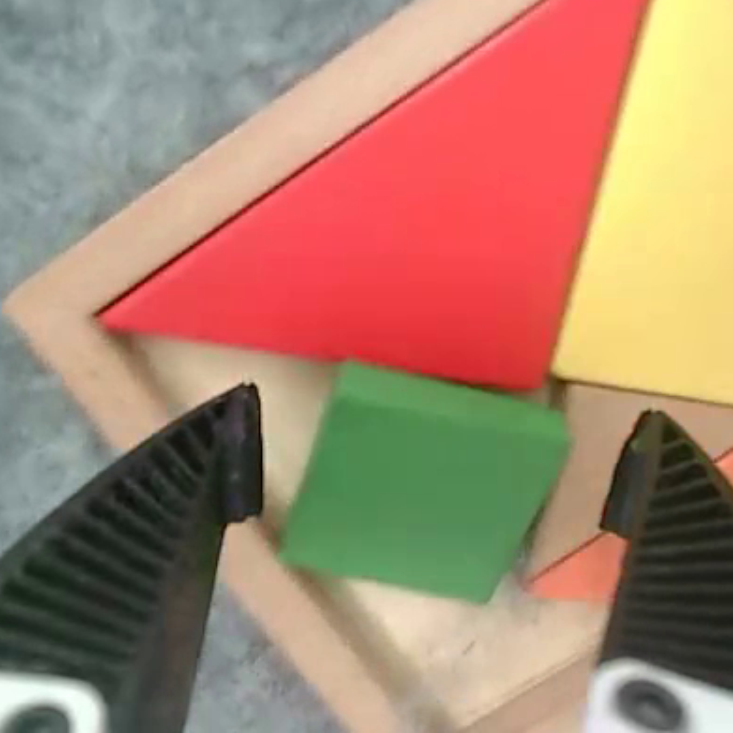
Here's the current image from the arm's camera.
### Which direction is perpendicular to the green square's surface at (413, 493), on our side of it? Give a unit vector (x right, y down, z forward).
x=0.02, y=0.50, z=-0.86

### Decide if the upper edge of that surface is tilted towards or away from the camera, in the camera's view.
Towards.

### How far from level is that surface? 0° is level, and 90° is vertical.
12 deg.

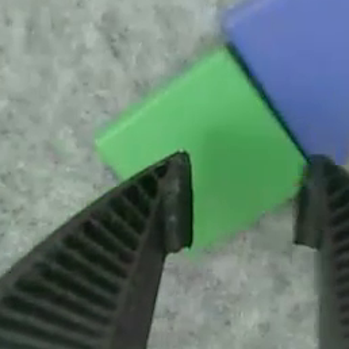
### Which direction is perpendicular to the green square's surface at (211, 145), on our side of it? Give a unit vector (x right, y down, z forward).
x=-0.05, y=0.45, z=-0.89

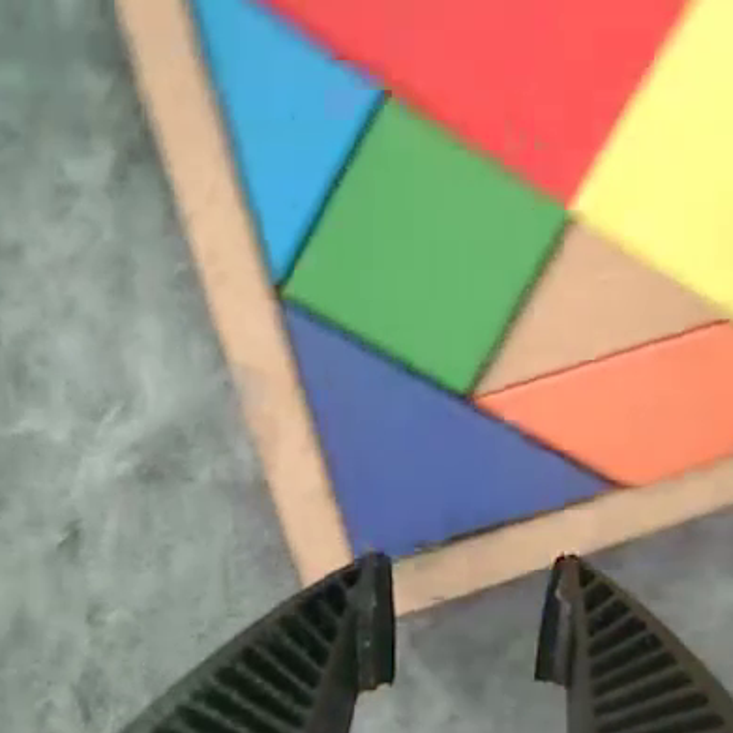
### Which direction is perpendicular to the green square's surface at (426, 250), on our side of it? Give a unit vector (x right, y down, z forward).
x=0.07, y=0.11, z=-0.99

